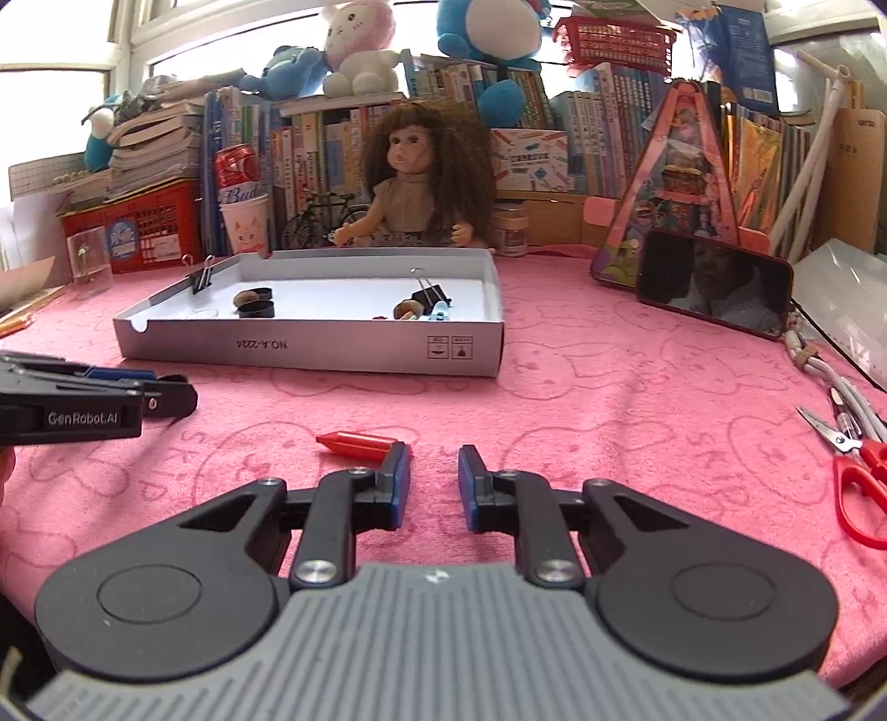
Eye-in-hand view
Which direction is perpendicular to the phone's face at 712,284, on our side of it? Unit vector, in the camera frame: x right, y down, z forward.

(-0.58, -0.01, -0.81)

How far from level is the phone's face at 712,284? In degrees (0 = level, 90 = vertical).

68 degrees

